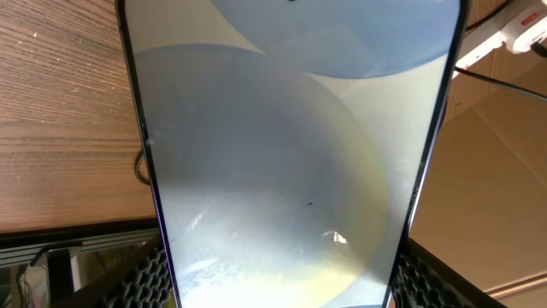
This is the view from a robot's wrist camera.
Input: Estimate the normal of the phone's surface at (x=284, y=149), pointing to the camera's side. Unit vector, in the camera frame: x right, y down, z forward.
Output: x=-0.01, y=0.41, z=-0.91
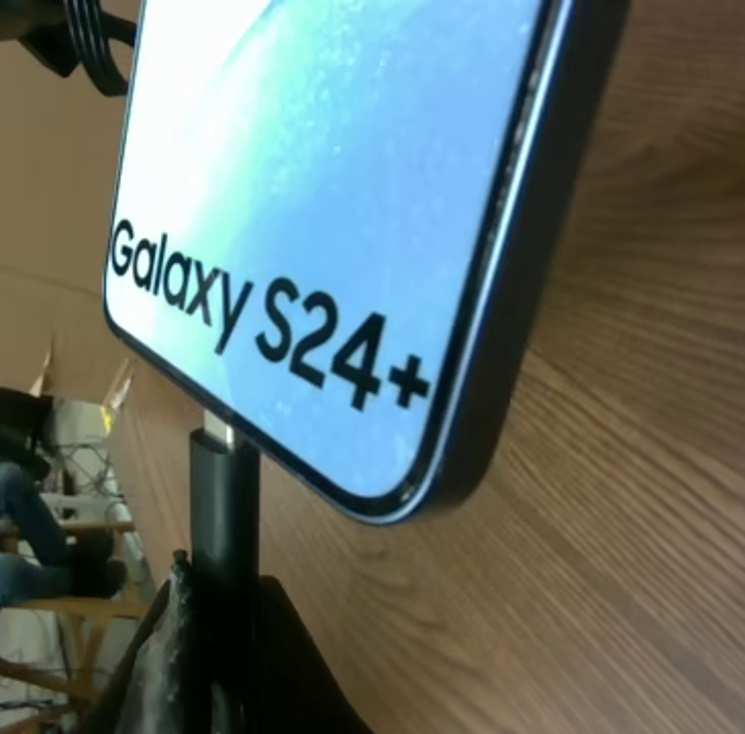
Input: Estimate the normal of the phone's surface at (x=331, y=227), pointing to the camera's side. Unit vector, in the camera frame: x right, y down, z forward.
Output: x=-0.69, y=-0.05, z=-0.72
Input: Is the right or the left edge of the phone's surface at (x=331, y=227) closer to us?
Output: The right edge.
